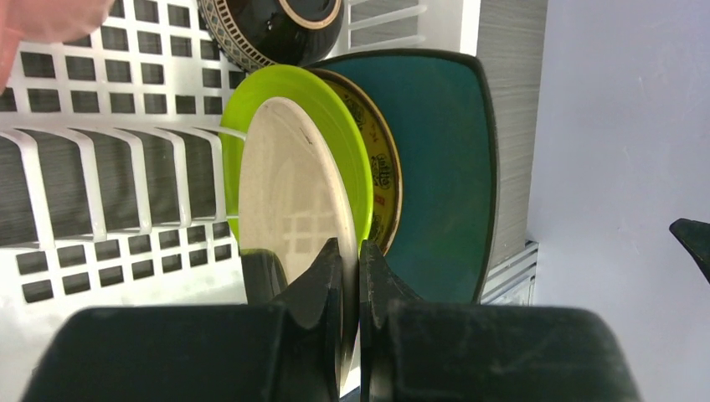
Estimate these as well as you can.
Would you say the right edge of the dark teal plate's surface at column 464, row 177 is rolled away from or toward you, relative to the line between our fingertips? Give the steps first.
Normal (right, down, forward): x=-0.64, y=0.16, z=-0.75
Line between the fingertips: x=1.00, y=0.00, z=0.01
Result: toward me
